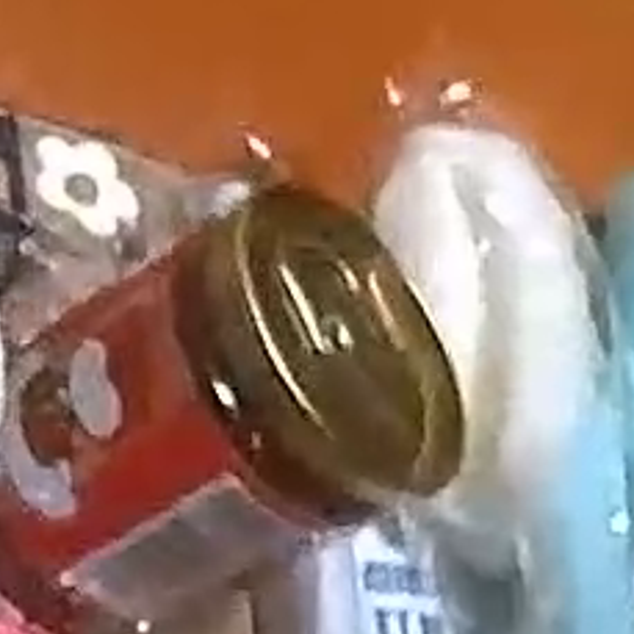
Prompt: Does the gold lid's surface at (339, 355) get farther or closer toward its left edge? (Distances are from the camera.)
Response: Closer.

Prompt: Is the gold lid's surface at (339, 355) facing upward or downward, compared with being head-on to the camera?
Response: Up.

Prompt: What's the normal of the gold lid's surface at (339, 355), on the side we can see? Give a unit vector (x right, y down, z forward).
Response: x=0.69, y=-0.44, z=-0.57

